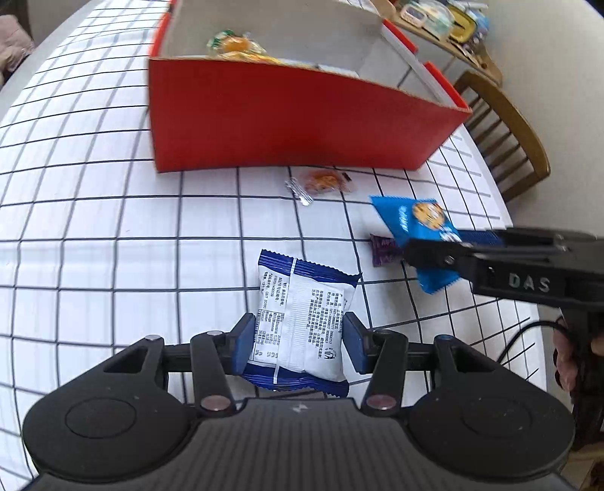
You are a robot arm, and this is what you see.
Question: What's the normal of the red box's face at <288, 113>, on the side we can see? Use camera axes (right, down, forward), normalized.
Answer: (0.21, 0.94, -0.28)

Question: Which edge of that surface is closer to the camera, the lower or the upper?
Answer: the upper edge

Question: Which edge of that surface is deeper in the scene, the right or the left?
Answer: the right edge

